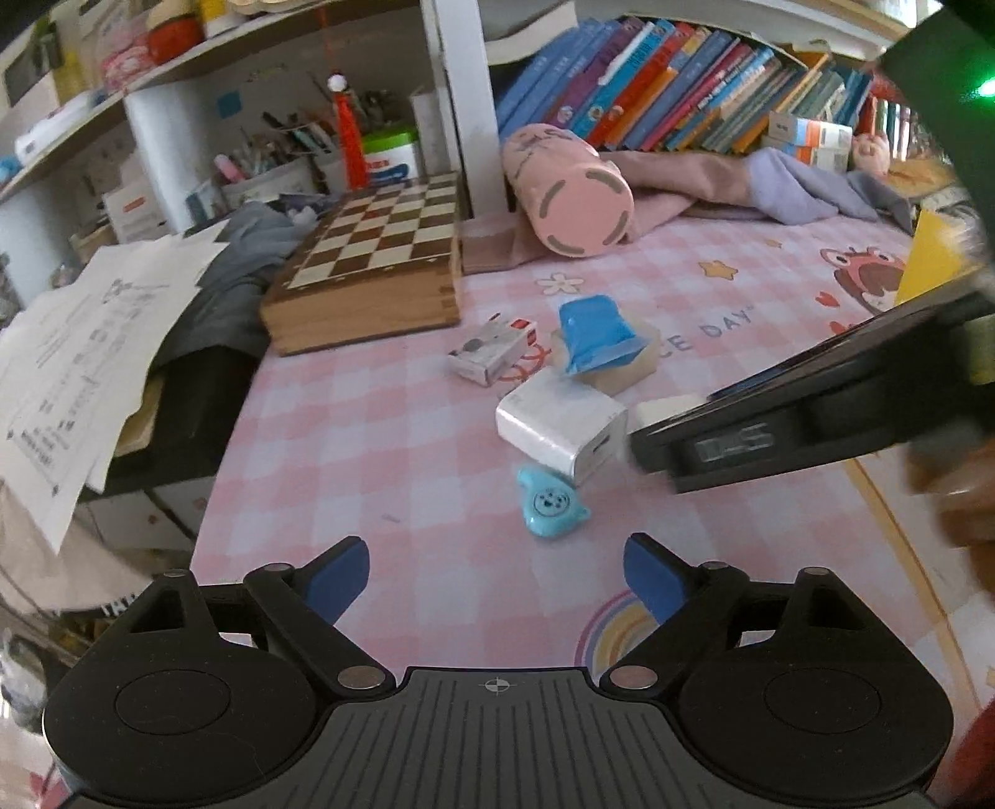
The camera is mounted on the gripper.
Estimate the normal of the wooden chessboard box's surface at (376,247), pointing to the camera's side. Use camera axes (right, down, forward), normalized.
[-0.13, -0.73, -0.67]
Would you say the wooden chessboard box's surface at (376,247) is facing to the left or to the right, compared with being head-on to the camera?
Left
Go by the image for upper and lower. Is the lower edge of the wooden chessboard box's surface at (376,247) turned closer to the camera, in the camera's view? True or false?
True
